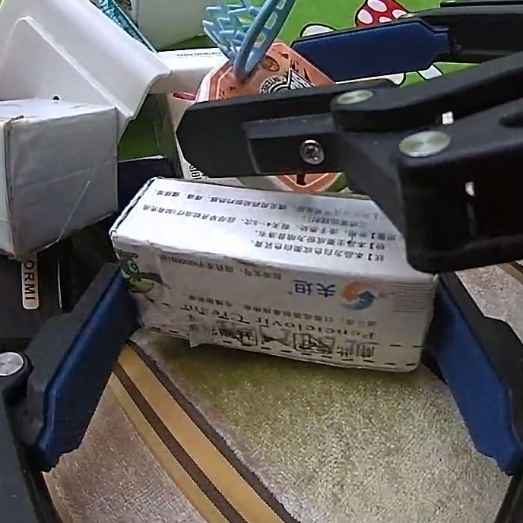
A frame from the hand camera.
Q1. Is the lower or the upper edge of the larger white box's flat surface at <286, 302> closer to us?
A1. the upper edge

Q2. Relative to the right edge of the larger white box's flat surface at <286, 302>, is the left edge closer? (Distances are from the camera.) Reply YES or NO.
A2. NO

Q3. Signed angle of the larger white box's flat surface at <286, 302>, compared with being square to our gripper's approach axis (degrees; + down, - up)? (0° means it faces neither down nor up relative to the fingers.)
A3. 14

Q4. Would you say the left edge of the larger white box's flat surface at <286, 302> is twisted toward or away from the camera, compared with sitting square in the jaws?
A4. away from the camera

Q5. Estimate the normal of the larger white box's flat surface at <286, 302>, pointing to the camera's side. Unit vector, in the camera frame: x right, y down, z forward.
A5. (-0.22, 0.67, -0.71)

